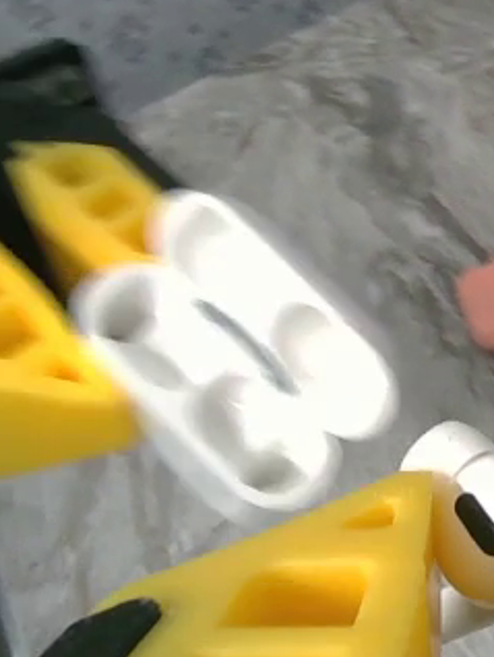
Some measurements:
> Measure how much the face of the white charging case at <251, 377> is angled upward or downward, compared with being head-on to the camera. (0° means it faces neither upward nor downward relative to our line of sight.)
4 deg downward.
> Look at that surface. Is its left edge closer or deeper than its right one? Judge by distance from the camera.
Deeper.
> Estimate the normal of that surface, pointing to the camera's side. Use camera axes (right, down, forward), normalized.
[-0.35, 0.01, -0.94]
